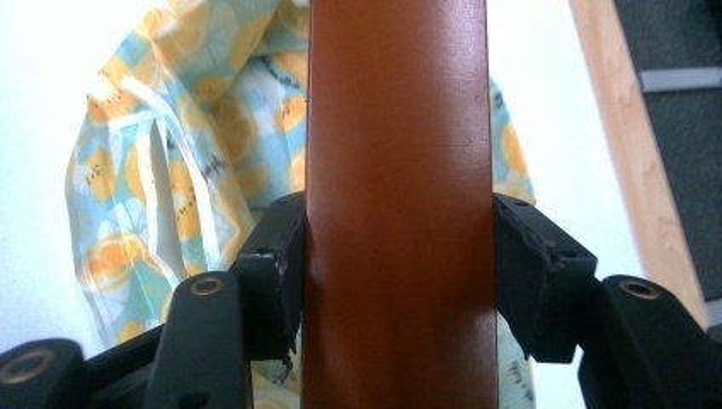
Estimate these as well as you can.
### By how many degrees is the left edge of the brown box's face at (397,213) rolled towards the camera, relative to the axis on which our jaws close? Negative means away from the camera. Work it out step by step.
Normal (right, down, forward): [0.02, -0.10, -0.99]
Line between the fingertips: [1.00, 0.01, 0.01]
Result: 1

